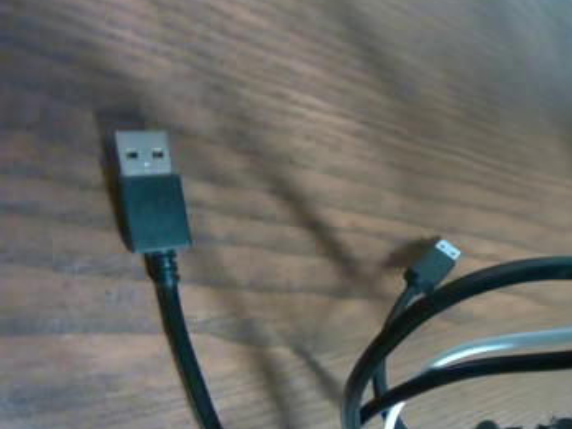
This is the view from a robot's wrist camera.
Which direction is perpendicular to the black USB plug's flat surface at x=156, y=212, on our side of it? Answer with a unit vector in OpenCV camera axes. [0.43, -0.11, -0.90]
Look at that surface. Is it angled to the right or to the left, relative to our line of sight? Right
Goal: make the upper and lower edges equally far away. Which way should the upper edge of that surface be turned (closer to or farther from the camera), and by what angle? Turn it closer to the camera by 7°
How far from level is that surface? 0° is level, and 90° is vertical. 9°
